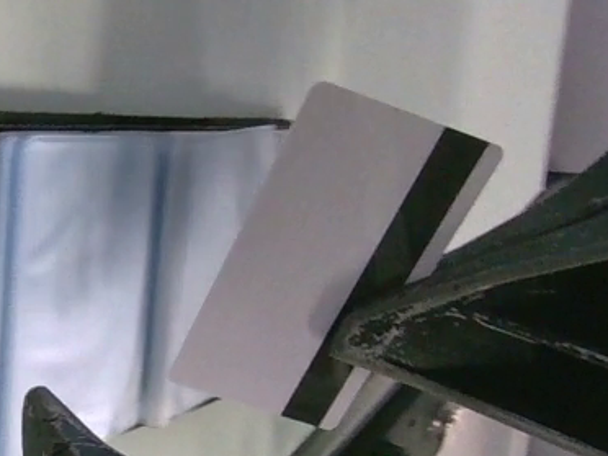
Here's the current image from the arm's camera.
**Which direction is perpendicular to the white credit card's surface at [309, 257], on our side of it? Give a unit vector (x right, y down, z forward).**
[0.39, 0.22, -0.90]

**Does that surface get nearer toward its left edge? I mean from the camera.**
yes

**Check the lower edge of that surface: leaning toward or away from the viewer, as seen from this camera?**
away

